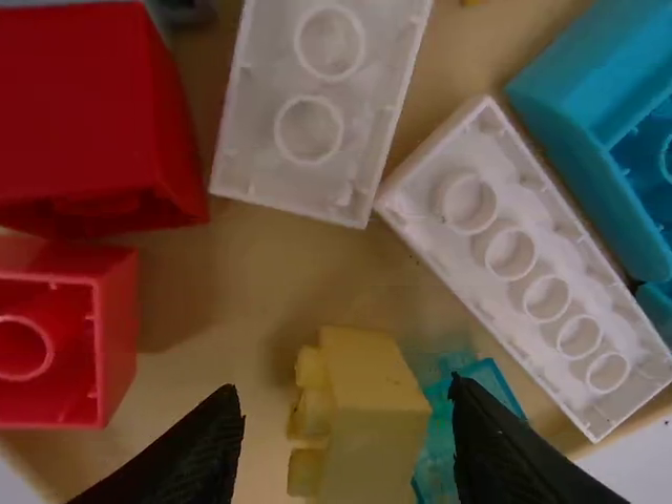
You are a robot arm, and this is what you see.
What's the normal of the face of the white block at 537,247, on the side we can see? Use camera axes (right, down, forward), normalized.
(0.04, 0.34, -0.94)

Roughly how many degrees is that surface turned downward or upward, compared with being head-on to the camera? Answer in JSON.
{"direction": "down", "degrees": 22}

